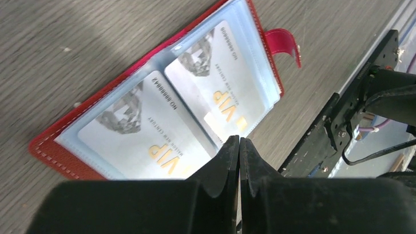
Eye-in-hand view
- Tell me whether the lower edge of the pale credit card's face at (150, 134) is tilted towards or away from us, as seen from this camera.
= away from us
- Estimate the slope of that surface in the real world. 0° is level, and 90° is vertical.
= 1 degree
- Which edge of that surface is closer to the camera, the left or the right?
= the left edge
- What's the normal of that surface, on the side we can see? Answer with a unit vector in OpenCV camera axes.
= (0.56, 0.32, -0.77)
